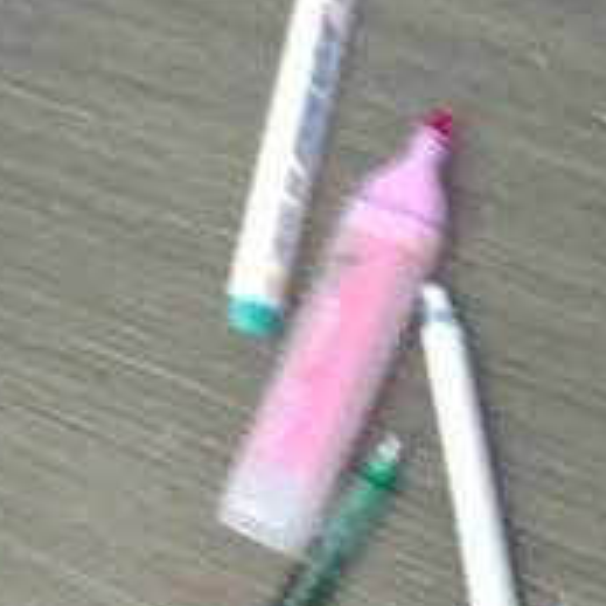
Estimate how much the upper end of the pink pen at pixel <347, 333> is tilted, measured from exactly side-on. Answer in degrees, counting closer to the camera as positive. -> -5
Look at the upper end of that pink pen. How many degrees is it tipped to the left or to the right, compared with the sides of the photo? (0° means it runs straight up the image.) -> 24 deg right
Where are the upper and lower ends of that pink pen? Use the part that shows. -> <445, 113> and <256, 540>
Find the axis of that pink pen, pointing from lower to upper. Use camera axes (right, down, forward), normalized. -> (0.41, -0.91, 0.08)
